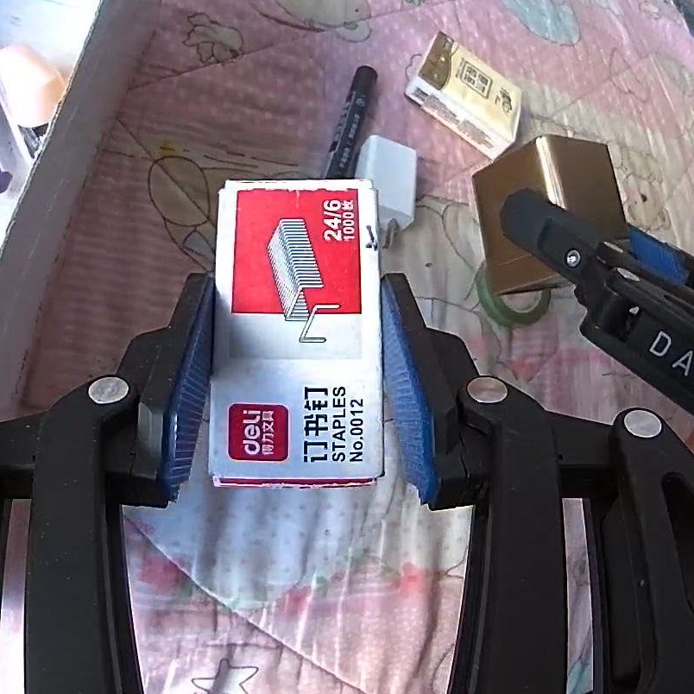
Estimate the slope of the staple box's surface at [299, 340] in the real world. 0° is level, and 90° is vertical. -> 24 deg
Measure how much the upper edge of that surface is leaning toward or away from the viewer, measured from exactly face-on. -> Away from the viewer by 4 deg
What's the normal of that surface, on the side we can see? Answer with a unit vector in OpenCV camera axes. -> (0.03, -0.06, -1.00)
